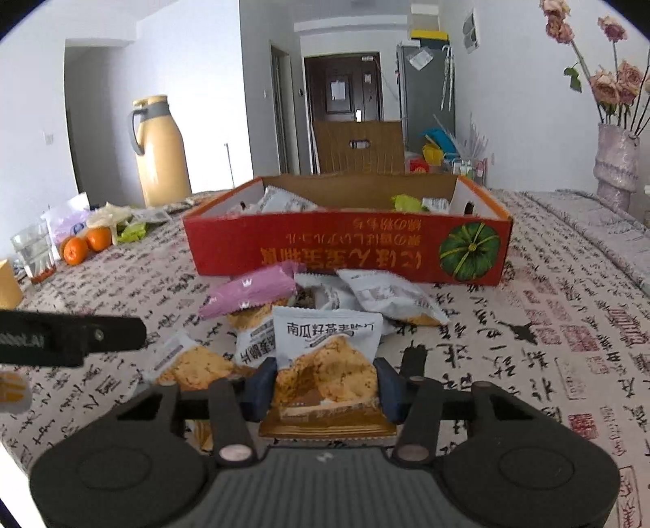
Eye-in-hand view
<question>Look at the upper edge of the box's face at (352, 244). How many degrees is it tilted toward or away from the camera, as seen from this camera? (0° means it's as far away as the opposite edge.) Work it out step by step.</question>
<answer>Normal (right, down, forward): [-0.18, 0.50, -0.85]
Result: Toward the camera by 26 deg</answer>
